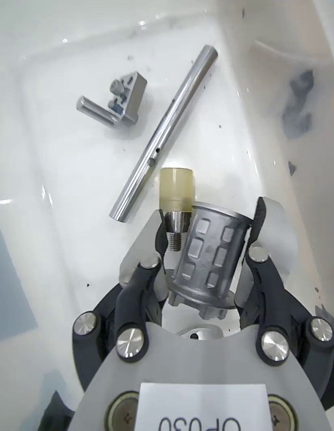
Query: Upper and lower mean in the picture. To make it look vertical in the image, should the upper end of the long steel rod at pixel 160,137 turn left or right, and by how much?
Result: Turn it 29 deg left
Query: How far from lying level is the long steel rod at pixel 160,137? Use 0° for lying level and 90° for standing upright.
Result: 1 deg
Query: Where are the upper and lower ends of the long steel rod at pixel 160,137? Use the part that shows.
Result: 211,45 and 116,220
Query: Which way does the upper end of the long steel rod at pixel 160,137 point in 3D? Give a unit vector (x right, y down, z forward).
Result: x=0.46, y=-0.88, z=-0.14
